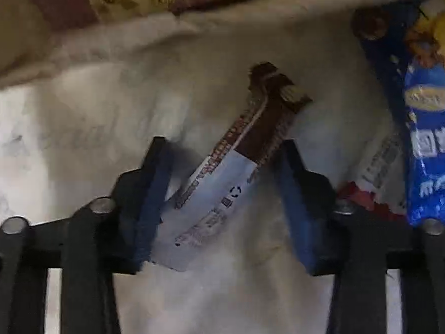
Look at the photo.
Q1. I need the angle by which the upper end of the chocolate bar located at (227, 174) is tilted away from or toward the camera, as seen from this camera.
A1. Toward by 6°.

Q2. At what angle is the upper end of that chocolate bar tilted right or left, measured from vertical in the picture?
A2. Right by 35°.

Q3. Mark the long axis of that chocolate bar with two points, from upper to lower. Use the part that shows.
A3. (292, 76) and (157, 267)

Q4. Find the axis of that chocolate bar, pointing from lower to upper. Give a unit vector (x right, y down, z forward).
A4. x=0.57, y=-0.82, z=-0.09

